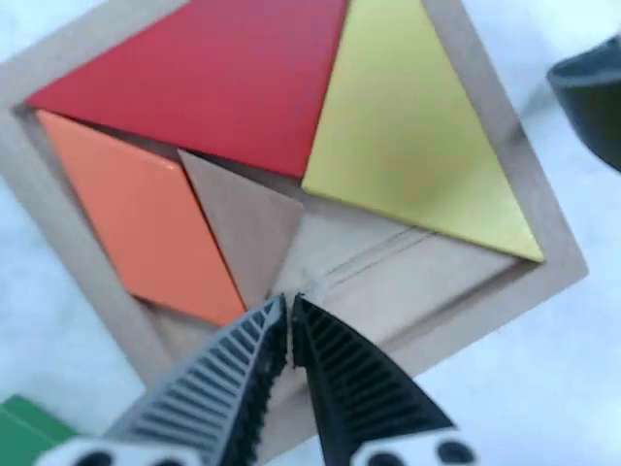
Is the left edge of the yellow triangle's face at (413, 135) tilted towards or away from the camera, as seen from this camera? Towards.
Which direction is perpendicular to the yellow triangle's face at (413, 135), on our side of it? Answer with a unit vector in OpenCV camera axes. (0.09, 0.11, -0.99)
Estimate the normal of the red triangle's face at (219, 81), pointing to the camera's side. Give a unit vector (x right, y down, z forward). (0.05, 0.10, -0.99)
